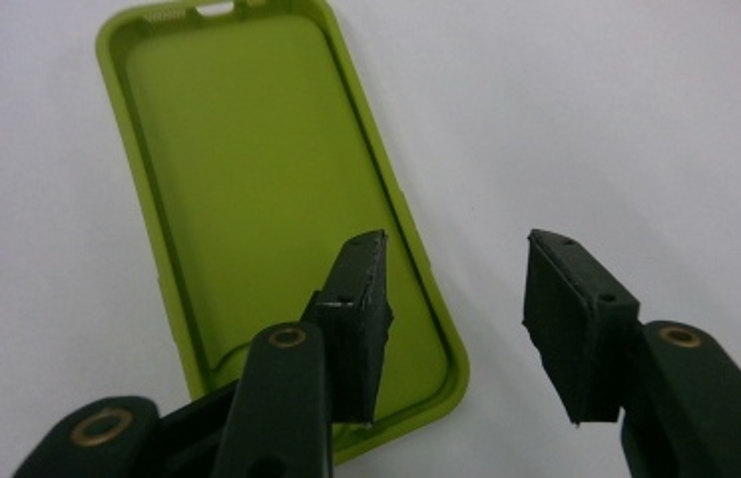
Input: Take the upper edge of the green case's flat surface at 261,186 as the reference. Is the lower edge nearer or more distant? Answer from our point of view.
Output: Nearer
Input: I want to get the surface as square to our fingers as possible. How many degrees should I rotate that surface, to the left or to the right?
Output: Turn it to the left by 12°
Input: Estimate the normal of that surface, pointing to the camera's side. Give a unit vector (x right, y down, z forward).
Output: x=0.08, y=-0.22, z=-0.97
